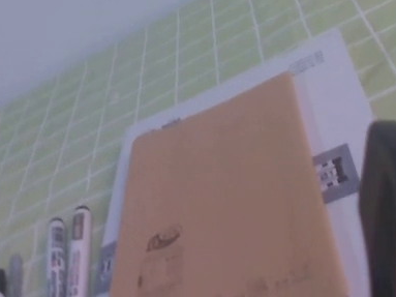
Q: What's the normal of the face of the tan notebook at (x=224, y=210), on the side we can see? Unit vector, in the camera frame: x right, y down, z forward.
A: x=-0.48, y=-0.70, z=-0.53
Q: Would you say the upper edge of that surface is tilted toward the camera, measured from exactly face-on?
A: No
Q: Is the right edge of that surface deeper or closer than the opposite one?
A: Closer
